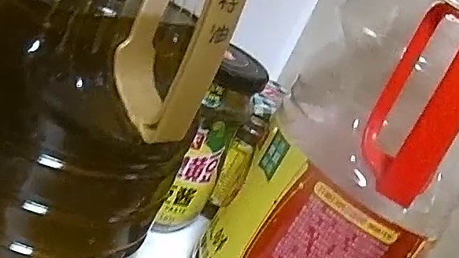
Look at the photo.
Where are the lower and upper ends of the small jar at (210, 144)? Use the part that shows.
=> (168, 235) and (250, 54)
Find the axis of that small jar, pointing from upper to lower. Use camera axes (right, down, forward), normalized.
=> (-0.41, 0.86, 0.31)
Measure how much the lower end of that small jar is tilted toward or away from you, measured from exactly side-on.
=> 21 deg away
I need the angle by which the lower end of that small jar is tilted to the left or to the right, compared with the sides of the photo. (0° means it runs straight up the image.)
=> 24 deg left
